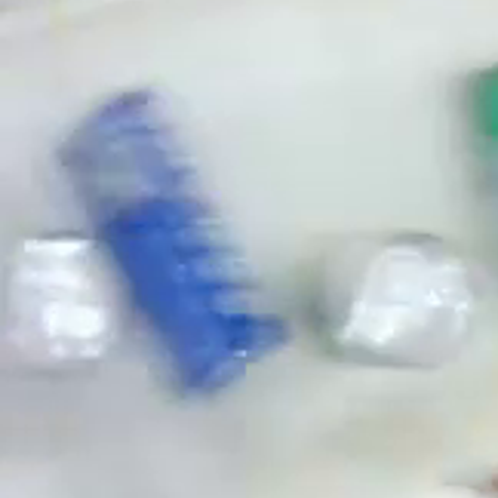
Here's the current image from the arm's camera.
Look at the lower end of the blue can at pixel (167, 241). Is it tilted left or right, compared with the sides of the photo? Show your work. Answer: Ends: lower (243, 372); upper (99, 107)
Result: right
